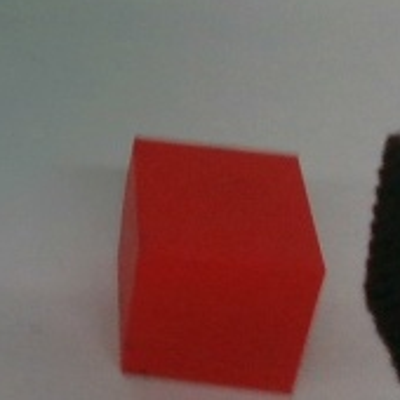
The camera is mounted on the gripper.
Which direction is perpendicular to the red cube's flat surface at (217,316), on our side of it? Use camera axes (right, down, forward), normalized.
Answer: [0.05, 0.70, -0.71]
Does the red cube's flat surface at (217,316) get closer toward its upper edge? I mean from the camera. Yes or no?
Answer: yes
